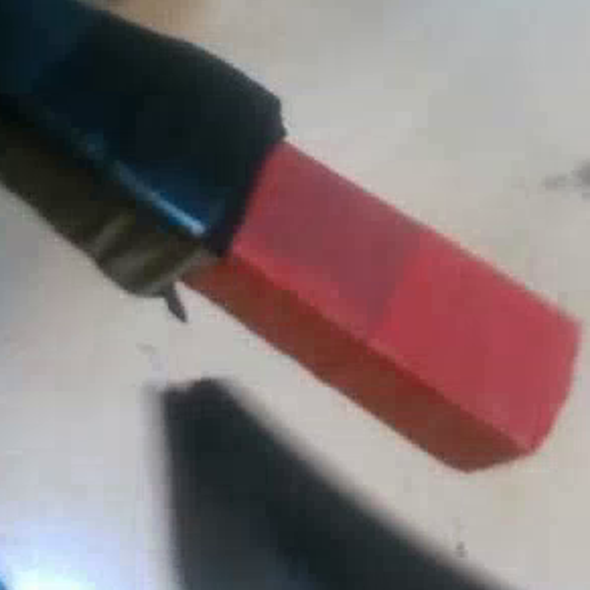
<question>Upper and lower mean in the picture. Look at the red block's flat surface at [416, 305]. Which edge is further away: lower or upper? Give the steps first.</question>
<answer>Normal (right, down, forward): [0.43, -0.26, -0.86]
Result: the upper edge</answer>
